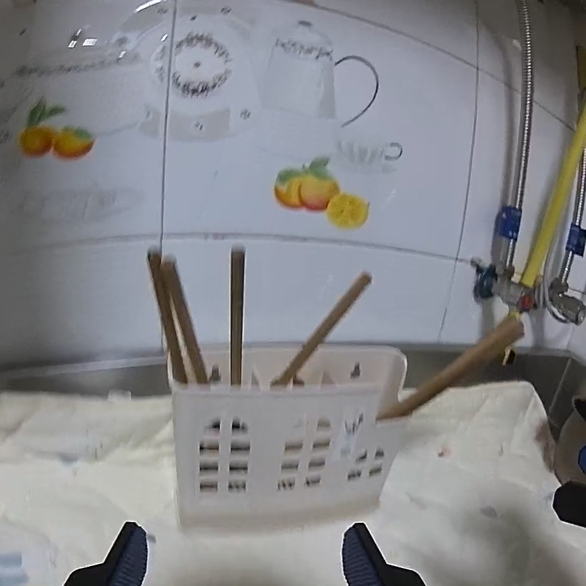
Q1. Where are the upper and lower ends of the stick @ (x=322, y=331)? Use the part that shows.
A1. (x=368, y=274) and (x=276, y=389)

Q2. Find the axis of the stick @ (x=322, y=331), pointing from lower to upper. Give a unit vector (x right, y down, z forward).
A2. [0.57, -0.79, -0.21]

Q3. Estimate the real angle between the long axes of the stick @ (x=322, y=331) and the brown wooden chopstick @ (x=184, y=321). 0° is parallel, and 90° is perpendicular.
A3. 43 degrees

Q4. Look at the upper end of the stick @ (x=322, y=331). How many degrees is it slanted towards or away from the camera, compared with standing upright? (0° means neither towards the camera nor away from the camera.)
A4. 3 degrees away from the camera

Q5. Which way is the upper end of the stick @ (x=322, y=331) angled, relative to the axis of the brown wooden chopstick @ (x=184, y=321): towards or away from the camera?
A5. away from the camera

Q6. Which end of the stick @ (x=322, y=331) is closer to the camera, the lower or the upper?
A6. the upper end

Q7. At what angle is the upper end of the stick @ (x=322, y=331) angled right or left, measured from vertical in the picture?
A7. 39 degrees right

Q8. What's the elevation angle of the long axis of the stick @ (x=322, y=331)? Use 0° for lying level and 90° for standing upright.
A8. 61 degrees

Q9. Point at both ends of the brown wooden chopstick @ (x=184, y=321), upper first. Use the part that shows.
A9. (x=165, y=257) and (x=204, y=385)

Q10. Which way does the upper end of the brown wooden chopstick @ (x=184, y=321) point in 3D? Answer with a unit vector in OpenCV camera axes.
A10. [-0.04, -0.80, -0.60]

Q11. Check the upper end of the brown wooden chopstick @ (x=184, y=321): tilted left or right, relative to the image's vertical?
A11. left

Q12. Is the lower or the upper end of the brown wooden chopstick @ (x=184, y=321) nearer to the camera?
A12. the upper end

